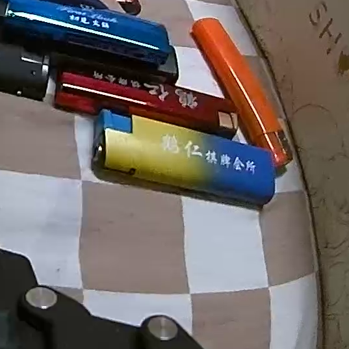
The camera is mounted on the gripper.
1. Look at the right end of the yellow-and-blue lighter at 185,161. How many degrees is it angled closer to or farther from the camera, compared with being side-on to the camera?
26 deg farther.
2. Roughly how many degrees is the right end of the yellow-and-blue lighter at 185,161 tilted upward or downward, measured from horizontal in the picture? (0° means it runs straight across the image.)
15 deg down.
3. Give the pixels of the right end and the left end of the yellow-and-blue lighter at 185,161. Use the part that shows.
275,187 and 91,136
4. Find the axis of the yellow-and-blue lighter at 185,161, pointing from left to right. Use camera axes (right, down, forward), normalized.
(0.89, 0.23, 0.40)
